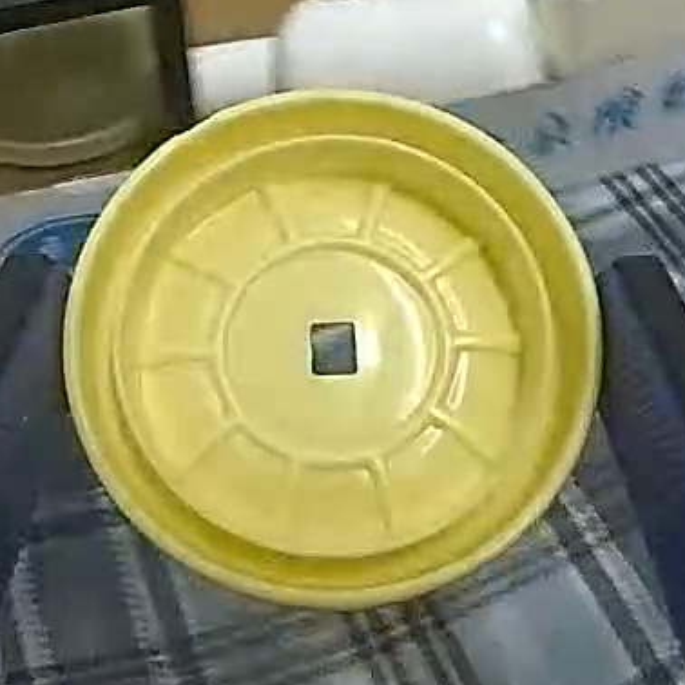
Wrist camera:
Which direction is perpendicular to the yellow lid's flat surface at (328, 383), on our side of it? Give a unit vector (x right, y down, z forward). x=0.04, y=-0.34, z=-0.94
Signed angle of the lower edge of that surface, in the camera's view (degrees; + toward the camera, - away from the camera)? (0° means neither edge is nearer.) 18
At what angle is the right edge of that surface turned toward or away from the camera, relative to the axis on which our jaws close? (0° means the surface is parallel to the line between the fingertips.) 1 deg away from the camera
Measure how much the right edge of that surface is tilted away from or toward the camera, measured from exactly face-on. 2 deg away from the camera
